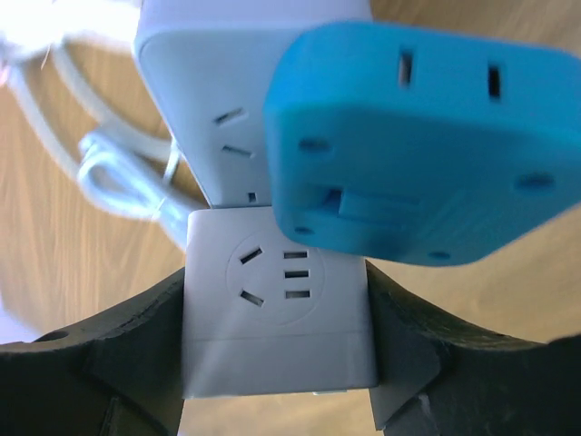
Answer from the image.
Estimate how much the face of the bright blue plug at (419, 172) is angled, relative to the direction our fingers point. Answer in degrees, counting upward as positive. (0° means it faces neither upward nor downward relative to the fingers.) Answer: -14
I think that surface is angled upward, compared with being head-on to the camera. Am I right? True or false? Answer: False
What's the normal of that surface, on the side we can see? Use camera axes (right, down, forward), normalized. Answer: x=-0.18, y=0.88, z=-0.43
